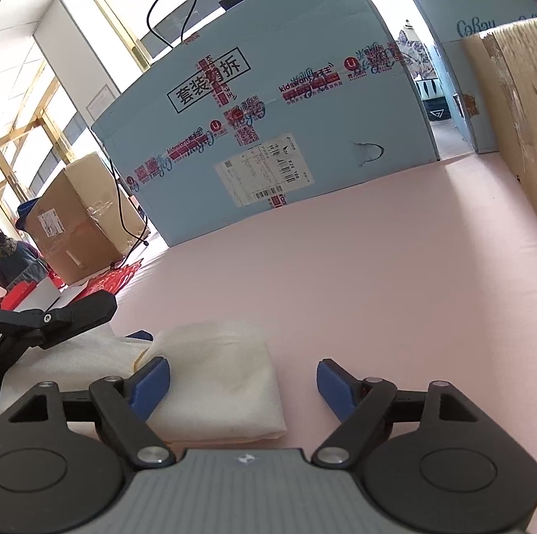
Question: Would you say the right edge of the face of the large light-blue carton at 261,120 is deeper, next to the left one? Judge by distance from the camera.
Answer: no

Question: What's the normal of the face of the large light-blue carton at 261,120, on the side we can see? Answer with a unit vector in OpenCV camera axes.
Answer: (-0.32, 0.57, -0.75)

